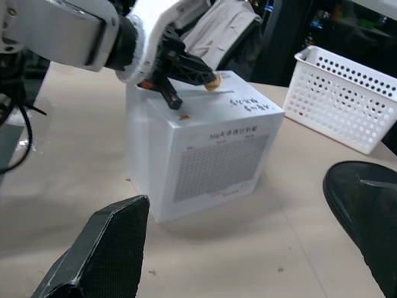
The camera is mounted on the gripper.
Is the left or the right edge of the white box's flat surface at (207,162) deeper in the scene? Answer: right
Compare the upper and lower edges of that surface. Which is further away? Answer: lower
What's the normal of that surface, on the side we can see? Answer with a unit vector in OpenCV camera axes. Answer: (0.52, 0.57, -0.63)
